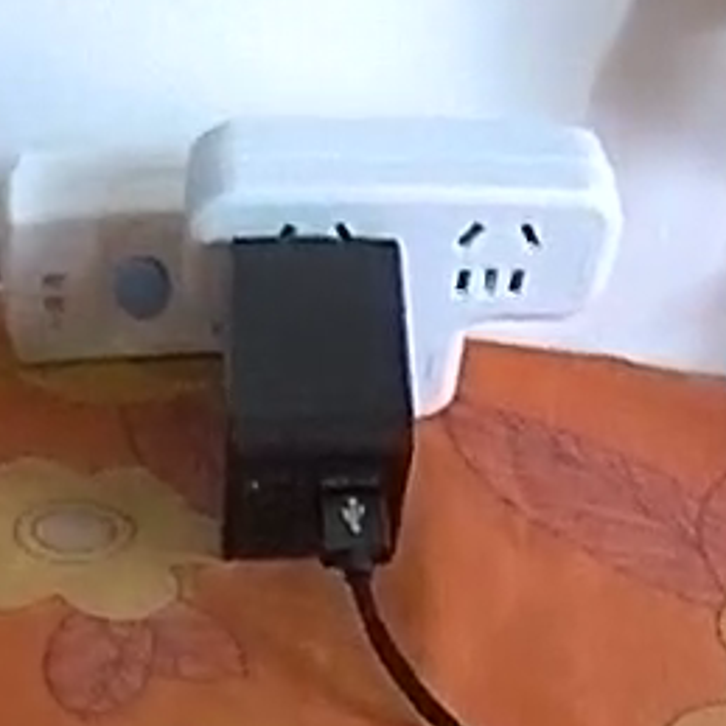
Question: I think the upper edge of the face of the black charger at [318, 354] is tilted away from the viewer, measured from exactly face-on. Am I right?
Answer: yes

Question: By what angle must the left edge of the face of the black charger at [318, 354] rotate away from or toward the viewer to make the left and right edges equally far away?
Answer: turn it away from the viewer by 5 degrees

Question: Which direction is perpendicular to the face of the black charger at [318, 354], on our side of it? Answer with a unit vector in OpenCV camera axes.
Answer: [0.08, -0.72, -0.69]

